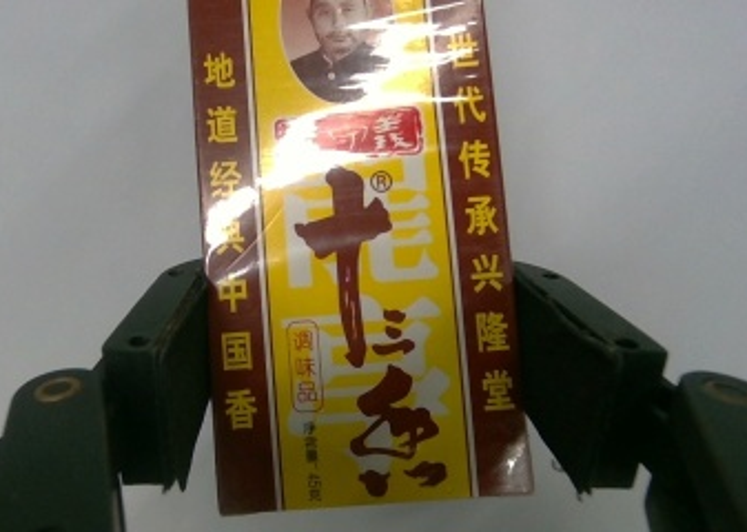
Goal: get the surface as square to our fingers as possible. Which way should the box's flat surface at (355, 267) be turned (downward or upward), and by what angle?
turn it 22° down
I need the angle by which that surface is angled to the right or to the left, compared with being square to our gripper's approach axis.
3° left
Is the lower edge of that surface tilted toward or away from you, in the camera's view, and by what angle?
4° toward
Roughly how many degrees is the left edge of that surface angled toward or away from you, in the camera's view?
3° toward
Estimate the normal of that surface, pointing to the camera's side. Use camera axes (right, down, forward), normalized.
[0.09, -0.07, -0.99]
